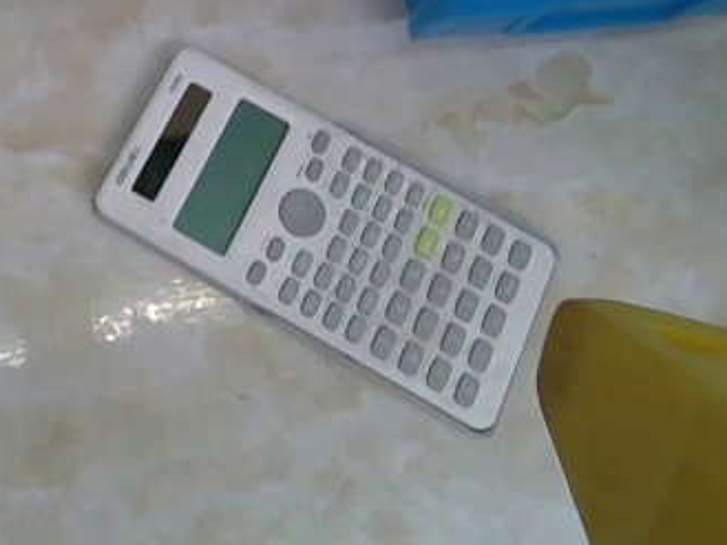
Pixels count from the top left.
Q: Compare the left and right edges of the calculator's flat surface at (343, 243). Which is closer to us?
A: Left.
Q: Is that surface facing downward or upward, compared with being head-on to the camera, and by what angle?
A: 6 degrees up.
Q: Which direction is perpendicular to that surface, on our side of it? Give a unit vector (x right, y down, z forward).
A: (0.32, -0.06, -0.95)
